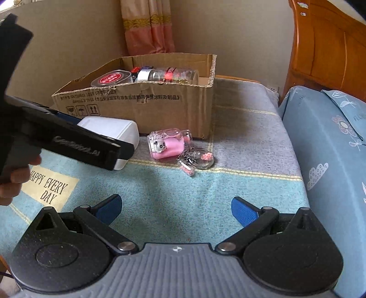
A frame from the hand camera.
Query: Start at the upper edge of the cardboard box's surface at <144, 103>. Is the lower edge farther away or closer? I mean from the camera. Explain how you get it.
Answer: Normal (right, down, forward): x=-0.17, y=0.63, z=-0.76
Result: Farther away.
